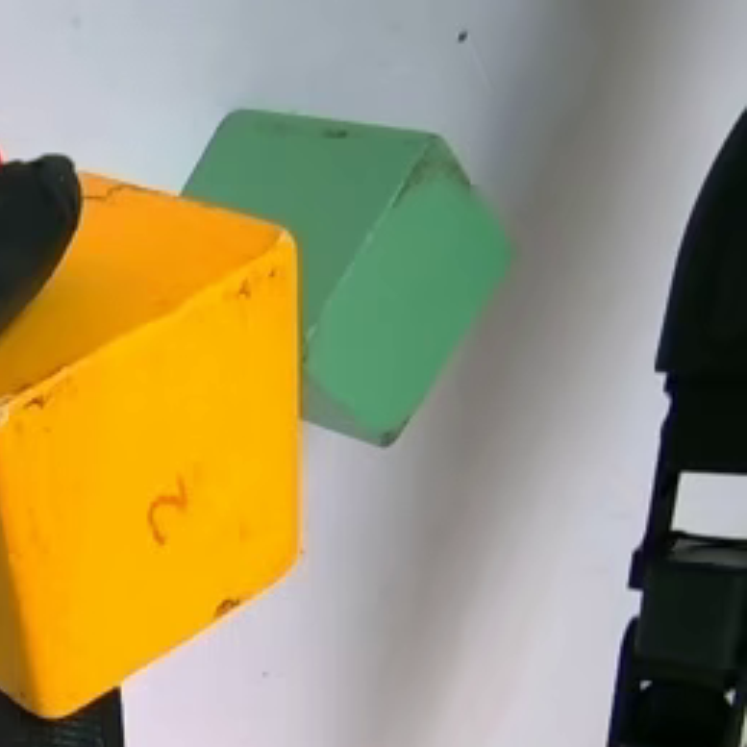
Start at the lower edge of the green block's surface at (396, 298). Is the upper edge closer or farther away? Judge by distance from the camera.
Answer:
Closer.
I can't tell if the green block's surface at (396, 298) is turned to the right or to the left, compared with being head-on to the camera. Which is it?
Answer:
Right.
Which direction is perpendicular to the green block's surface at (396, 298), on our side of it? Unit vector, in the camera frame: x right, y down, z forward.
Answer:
(0.76, 0.33, -0.56)
